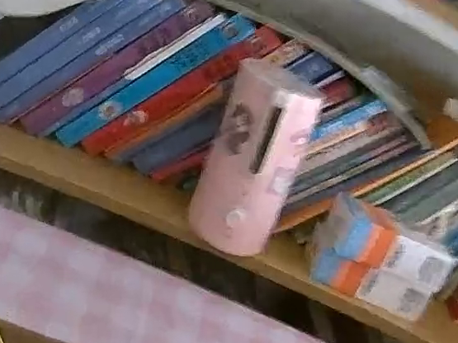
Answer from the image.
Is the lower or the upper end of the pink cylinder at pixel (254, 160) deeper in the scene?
The lower end
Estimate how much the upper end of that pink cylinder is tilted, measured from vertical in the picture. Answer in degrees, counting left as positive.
-19
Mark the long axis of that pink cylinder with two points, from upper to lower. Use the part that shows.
(282, 68) and (219, 250)
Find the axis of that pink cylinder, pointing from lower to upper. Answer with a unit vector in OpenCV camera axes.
x=0.34, y=-0.87, z=-0.36
